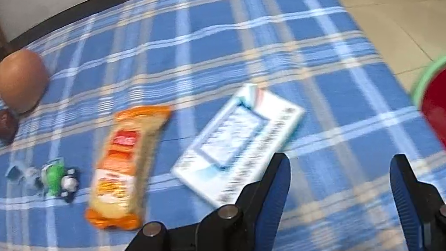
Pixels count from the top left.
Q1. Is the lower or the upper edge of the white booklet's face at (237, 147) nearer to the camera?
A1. the lower edge

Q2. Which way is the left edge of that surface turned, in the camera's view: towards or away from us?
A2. away from us

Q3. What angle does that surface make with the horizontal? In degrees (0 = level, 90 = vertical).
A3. 1 deg

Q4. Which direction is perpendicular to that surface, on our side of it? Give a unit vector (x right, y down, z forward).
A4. (-0.18, -0.54, -0.82)

